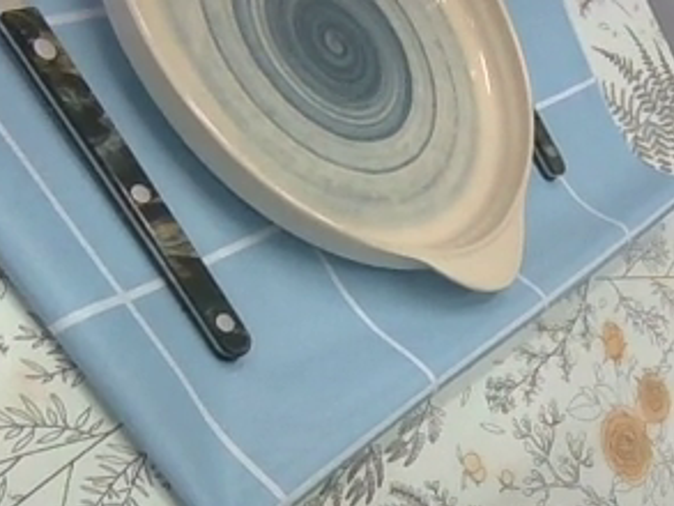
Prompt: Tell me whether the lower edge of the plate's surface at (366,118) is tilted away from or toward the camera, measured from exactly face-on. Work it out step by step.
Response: Normal (right, down, forward): [0.53, -0.39, -0.75]
Result: toward

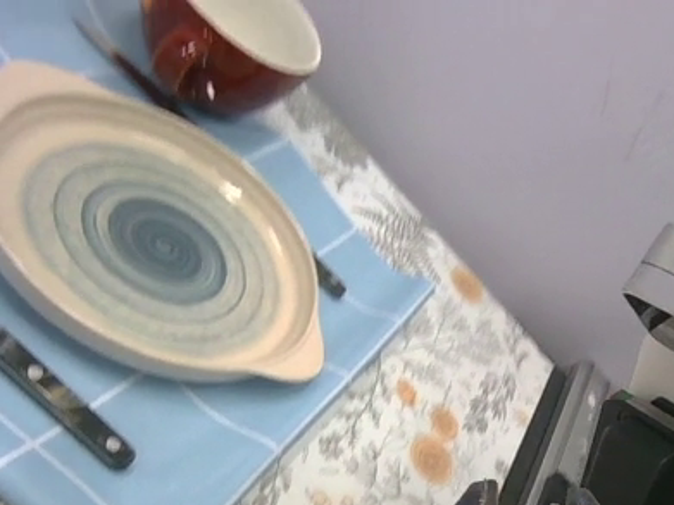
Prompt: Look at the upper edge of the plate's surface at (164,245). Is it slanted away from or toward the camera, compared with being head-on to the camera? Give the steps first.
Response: Normal (right, down, forward): [0.57, -0.56, -0.60]
Result: away

